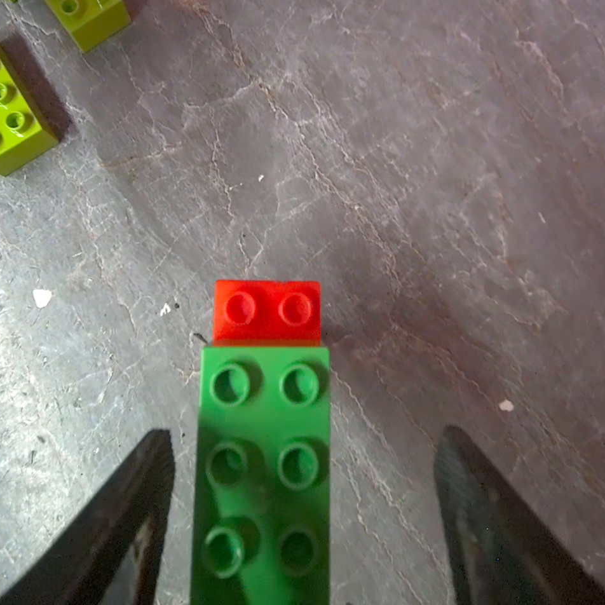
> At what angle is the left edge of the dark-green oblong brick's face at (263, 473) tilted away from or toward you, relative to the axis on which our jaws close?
Toward me by 4 deg.
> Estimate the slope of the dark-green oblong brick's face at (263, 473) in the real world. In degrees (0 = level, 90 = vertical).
5 deg.
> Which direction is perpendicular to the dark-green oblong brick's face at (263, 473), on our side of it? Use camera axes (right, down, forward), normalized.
(0.07, -0.08, -0.99)
